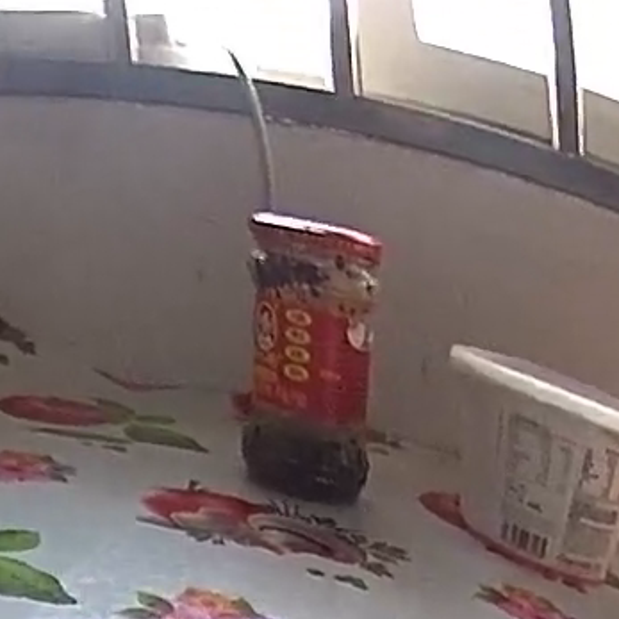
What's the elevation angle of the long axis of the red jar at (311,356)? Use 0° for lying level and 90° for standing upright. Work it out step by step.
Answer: Ends: upper (312,212); lower (301,500)
Axis, lower to upper (right, down, forward): x=0.11, y=-0.99, z=-0.10
Up: x=0.12, y=-0.99, z=-0.11
Result: 89°
